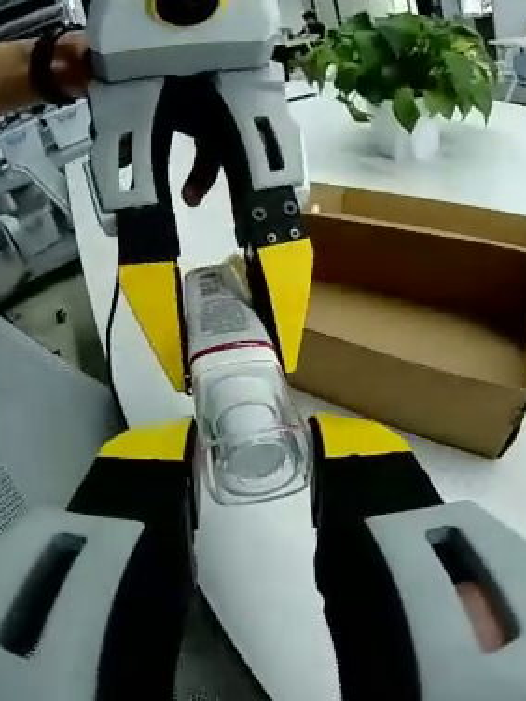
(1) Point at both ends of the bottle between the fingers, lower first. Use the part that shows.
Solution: x=269, y=499 and x=208, y=266
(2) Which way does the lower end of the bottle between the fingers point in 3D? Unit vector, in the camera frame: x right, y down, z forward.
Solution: [0.23, 0.63, -0.74]
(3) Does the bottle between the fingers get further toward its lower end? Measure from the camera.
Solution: No
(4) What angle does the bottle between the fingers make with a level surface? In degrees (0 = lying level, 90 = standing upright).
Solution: 3 degrees
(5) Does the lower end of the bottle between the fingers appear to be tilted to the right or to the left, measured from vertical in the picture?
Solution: Right
